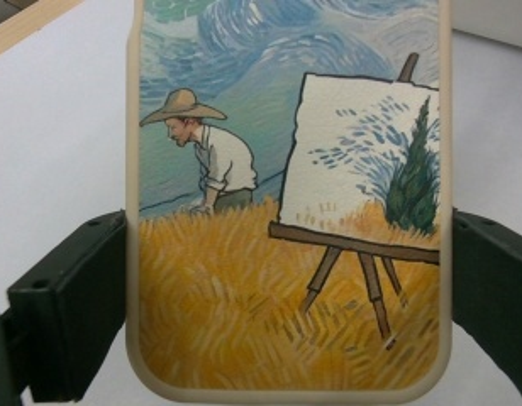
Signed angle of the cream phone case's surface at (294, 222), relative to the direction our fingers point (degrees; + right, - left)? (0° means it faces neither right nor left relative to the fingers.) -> 0
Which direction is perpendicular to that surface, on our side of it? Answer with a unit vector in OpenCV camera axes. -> x=0.02, y=-0.02, z=-1.00
